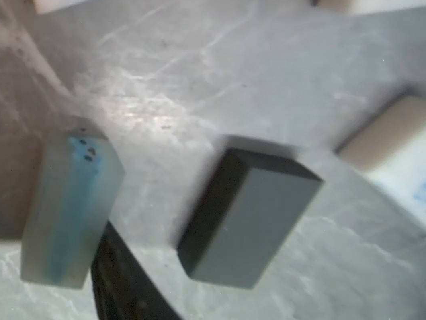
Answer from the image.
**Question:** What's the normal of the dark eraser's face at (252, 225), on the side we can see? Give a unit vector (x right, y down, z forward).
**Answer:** (0.48, 0.56, -0.68)

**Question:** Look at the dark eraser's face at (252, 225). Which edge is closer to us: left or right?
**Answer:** Left.

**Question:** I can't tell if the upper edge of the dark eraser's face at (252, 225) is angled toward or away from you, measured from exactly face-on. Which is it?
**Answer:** Toward.

